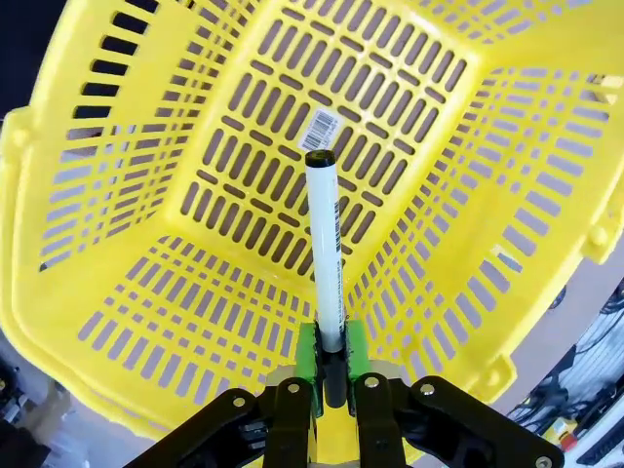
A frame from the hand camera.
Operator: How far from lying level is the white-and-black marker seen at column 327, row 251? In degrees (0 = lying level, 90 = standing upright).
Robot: 10°
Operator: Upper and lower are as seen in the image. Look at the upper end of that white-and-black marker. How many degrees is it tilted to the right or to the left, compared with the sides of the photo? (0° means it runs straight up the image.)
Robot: 4° left
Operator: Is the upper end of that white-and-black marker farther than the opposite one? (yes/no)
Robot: no
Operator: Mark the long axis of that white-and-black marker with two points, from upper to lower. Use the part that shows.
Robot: column 319, row 150 and column 335, row 352
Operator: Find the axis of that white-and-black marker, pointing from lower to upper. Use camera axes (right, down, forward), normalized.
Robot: (-0.09, -0.85, -0.51)
